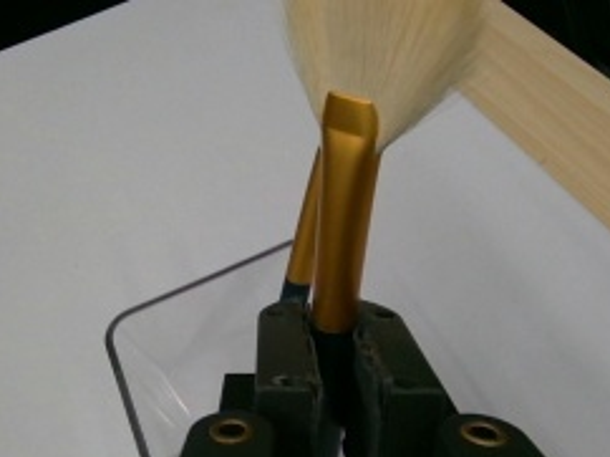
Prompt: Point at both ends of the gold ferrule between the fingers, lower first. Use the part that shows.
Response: (331, 332) and (358, 93)

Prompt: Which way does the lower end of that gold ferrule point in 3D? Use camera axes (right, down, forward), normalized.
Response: x=-0.07, y=0.93, z=0.35

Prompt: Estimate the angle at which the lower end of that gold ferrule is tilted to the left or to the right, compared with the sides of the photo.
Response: Left by 7 degrees.

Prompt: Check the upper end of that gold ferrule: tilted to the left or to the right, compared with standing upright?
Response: Right.

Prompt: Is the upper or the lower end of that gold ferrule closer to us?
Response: Upper.

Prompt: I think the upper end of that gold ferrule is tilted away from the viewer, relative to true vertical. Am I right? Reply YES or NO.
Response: YES

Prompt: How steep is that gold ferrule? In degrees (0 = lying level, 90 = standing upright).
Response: 58 degrees.

